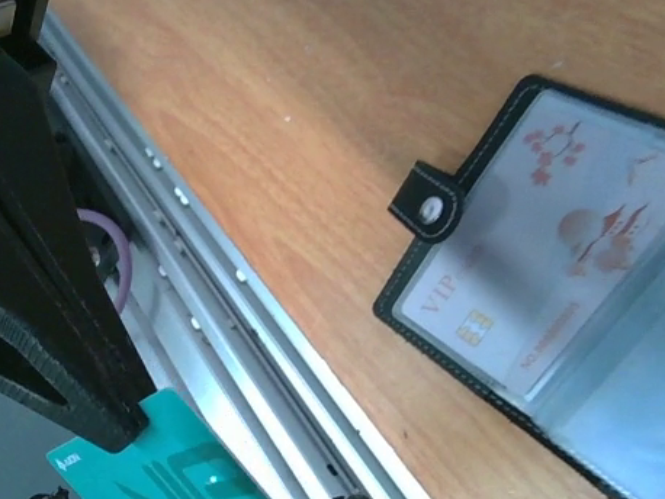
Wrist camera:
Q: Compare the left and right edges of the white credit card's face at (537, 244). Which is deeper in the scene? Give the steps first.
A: Normal (right, down, forward): x=-0.52, y=-0.15, z=-0.84
Result: The left edge.
